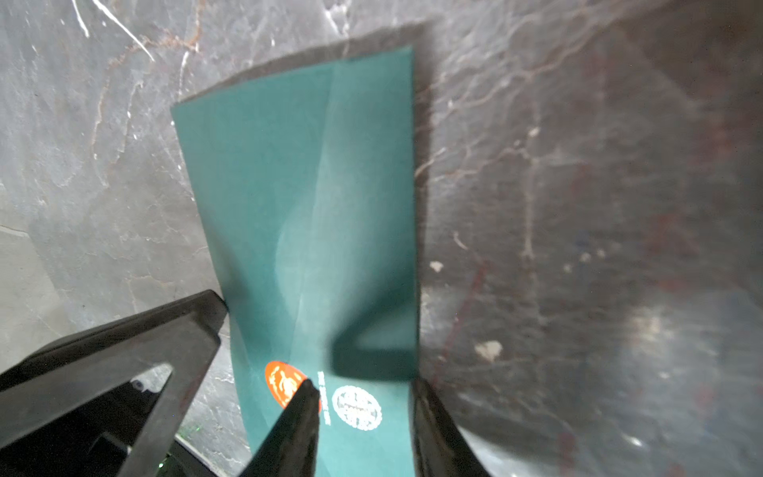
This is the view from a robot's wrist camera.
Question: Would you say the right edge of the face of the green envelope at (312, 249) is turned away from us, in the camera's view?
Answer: nope

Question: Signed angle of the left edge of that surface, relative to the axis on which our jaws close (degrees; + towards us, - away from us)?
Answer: -28

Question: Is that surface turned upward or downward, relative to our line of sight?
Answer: down

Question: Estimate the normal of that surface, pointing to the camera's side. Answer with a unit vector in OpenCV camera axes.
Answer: (-0.44, 0.31, -0.84)

